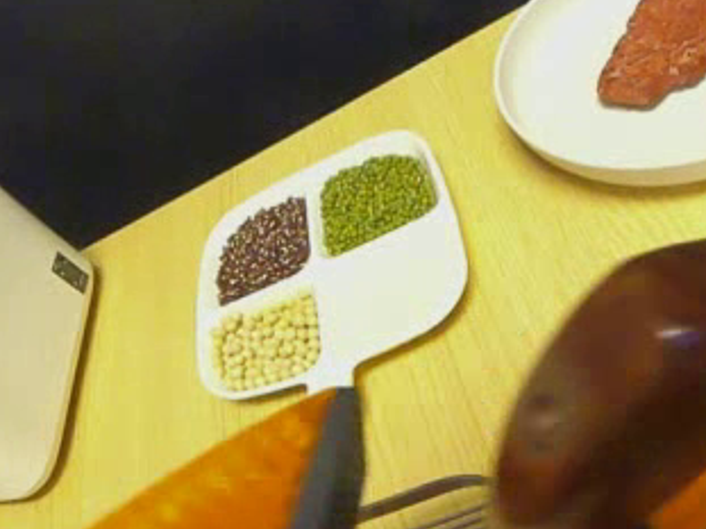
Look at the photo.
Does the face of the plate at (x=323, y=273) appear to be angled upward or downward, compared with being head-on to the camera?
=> upward
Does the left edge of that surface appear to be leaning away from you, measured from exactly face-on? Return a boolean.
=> true
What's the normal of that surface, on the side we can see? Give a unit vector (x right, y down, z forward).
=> x=-0.53, y=-0.54, z=-0.65
